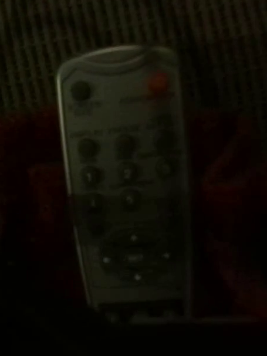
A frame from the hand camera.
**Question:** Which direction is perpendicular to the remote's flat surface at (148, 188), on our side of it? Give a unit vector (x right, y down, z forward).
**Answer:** x=0.04, y=0.14, z=-0.99

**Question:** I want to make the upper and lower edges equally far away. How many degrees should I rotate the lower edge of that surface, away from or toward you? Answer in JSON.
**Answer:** {"turn": "toward", "degrees": 10}

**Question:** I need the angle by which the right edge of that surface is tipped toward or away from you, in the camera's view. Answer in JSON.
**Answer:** {"direction": "away", "degrees": 4}

